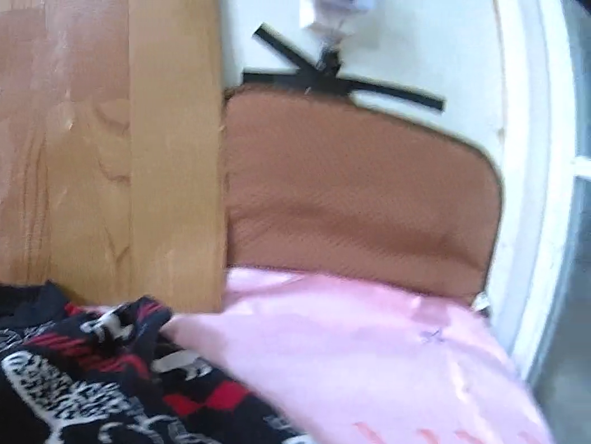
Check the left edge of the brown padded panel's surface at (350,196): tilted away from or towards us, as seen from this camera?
Towards
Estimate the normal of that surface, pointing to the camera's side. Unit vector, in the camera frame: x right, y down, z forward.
x=0.23, y=0.12, z=-0.97
